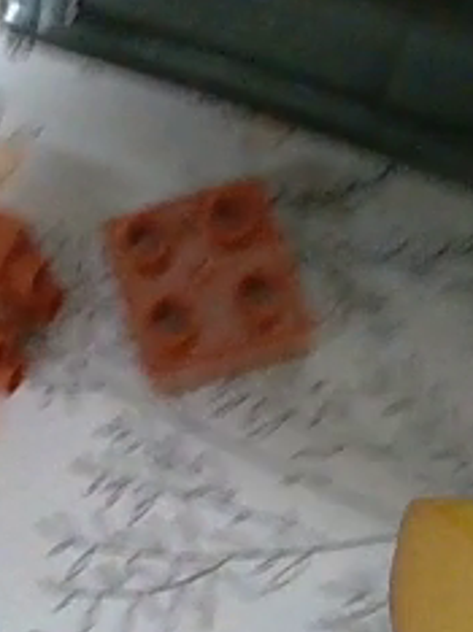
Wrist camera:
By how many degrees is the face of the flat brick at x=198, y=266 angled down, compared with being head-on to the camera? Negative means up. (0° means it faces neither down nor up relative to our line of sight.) -15
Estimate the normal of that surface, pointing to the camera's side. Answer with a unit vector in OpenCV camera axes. (-0.02, -0.21, -0.98)
